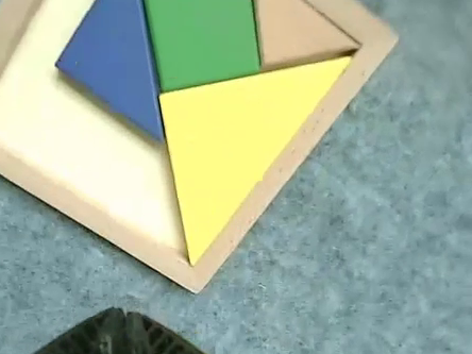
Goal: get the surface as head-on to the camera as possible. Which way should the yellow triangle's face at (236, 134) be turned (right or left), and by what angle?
turn it left by 8 degrees
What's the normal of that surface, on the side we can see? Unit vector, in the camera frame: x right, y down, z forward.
[0.13, 0.21, -0.97]
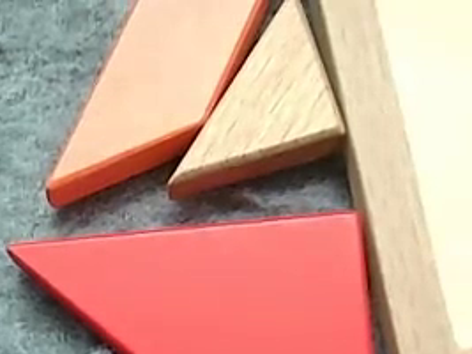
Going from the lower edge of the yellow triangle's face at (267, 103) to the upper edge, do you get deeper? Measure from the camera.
yes
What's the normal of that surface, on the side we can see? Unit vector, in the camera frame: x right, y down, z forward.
[-0.02, -0.48, -0.88]
